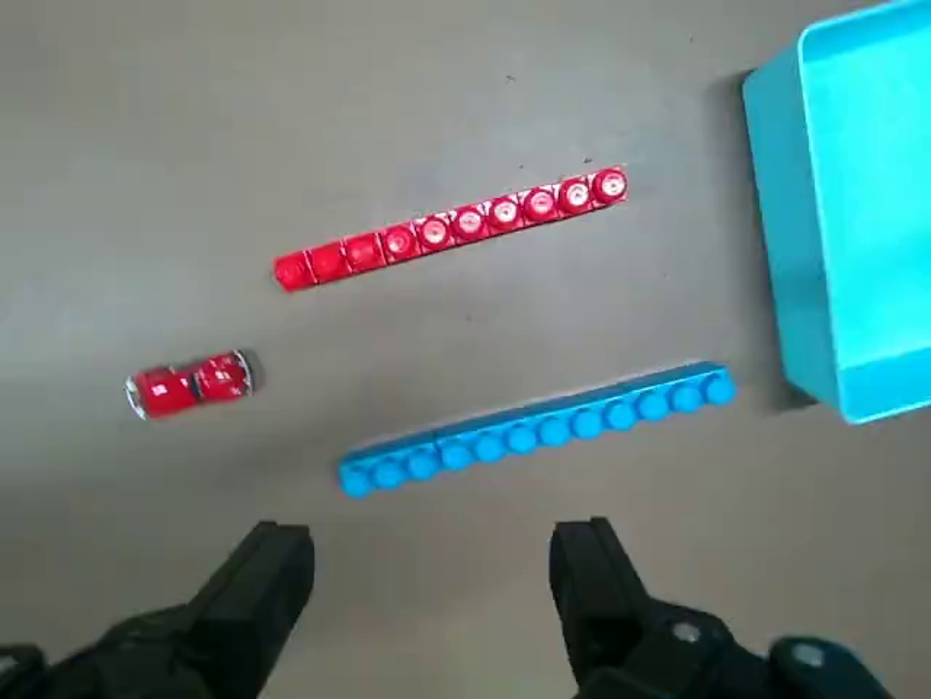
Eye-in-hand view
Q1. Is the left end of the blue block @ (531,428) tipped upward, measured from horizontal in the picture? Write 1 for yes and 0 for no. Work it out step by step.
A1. Ends: left (340,478); right (731,374)
Result: 0

